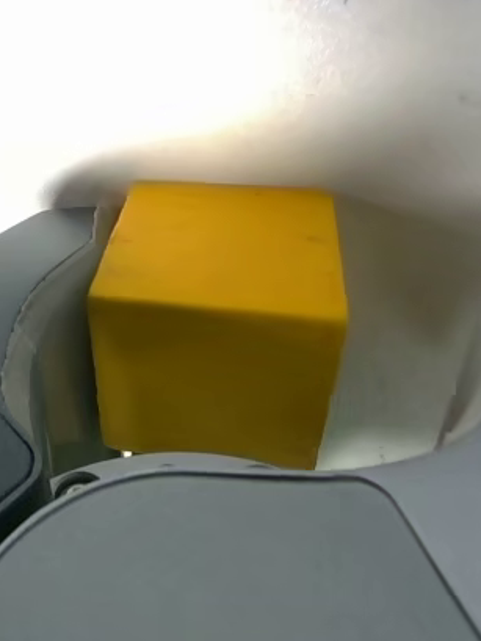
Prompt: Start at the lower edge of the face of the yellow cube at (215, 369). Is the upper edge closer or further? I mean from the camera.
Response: closer

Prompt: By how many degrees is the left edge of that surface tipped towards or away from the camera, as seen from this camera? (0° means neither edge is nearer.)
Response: 5° away from the camera

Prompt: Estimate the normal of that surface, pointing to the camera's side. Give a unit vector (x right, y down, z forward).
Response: [-0.03, 0.62, -0.79]

